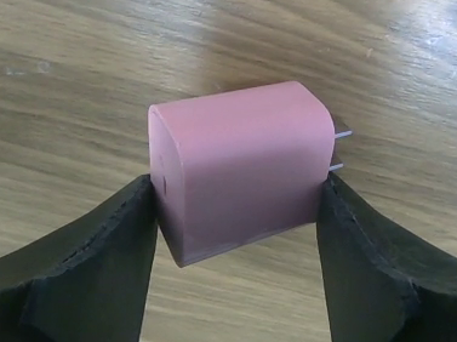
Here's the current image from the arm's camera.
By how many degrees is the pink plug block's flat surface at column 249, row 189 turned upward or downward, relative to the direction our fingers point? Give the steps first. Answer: Normal (right, down, forward): x=0.36, y=0.52, z=-0.77
Fingers: x=0.03, y=-0.83, z=0.56
Result: Up by 21°
